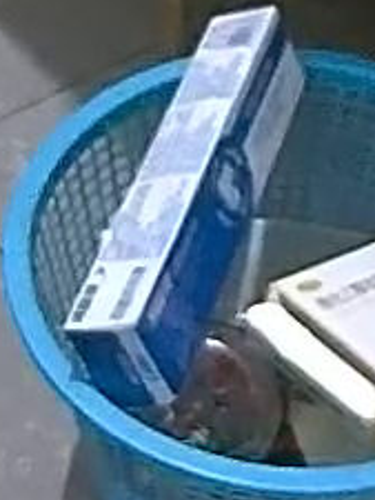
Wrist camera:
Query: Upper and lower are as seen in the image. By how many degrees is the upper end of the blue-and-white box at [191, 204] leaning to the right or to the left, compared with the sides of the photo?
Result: 24 degrees right.
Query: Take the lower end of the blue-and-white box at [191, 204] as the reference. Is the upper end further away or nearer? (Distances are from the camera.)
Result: Further away.
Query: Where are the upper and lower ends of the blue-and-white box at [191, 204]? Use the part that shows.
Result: [276, 9] and [105, 399]
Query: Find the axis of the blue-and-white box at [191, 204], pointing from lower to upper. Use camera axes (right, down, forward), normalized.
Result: [0.31, -0.72, 0.62]
